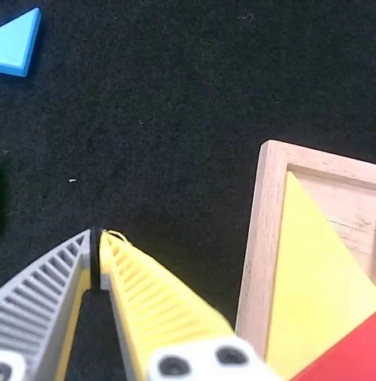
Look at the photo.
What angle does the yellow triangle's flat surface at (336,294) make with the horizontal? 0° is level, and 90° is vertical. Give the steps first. Normal (right, down, forward): [0.17, -0.25, -0.95]
Up: [0.25, -0.22, -0.94]
Result: 5°.
